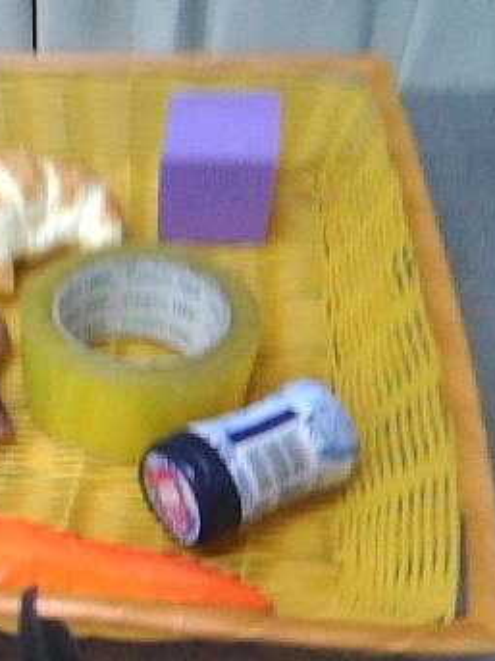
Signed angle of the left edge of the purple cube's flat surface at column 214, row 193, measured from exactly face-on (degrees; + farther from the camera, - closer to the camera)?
2
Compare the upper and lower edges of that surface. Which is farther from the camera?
The lower edge
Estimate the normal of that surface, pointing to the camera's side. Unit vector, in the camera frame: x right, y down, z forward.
(-0.02, 0.75, -0.66)
